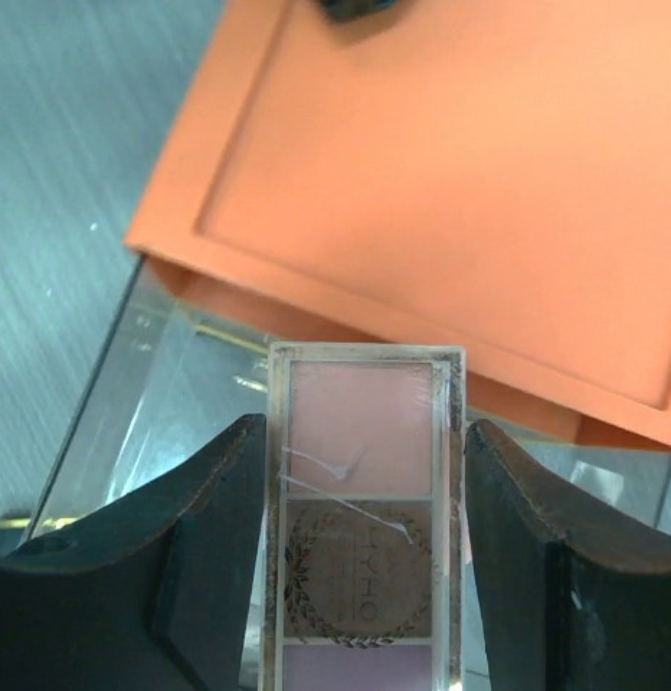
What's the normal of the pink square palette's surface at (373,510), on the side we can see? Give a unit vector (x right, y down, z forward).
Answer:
(0.06, -0.02, -1.00)
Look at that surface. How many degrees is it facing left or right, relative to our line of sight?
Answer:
7 degrees right.
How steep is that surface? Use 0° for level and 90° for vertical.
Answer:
6 degrees.
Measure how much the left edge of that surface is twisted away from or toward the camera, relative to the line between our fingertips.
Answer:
7 degrees toward.
